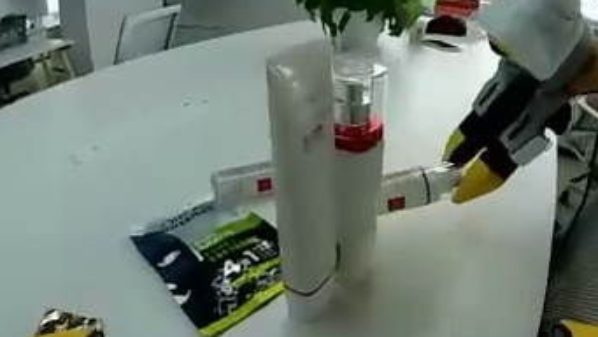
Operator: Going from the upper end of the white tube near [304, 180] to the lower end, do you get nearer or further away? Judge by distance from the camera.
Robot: further away
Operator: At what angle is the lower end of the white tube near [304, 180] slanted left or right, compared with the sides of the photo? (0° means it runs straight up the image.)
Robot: 2° right
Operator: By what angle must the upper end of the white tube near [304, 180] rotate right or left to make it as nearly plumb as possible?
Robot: turn it 1° right
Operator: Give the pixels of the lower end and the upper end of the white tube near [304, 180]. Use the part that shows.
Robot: [310, 318] and [300, 41]
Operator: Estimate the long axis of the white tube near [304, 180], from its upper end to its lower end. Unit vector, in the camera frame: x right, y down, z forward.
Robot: x=0.04, y=0.89, z=0.46
